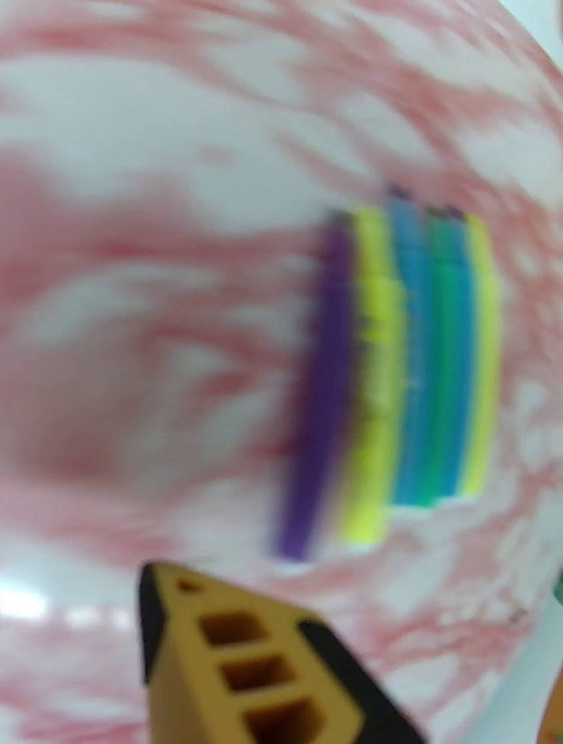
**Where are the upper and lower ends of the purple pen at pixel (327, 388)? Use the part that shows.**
(338, 213) and (290, 559)

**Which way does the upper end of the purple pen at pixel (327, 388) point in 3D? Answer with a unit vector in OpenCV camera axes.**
(0.14, -0.99, 0.04)

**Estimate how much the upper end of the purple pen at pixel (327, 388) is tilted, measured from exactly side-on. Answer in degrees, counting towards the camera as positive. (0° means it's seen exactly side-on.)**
-1

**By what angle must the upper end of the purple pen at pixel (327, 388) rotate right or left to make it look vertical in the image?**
Turn it 8° left

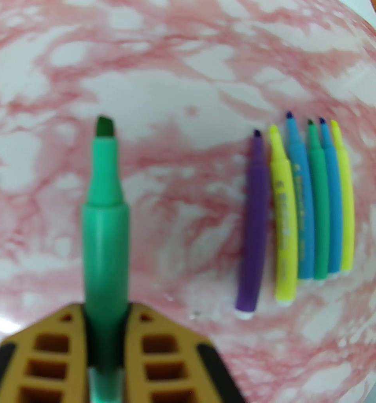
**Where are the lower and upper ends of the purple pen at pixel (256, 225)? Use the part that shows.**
(242, 319) and (256, 130)

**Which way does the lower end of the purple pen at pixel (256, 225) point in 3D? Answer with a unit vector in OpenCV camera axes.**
(-0.07, 0.99, -0.11)

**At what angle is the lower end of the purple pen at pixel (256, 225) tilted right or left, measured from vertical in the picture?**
4° left

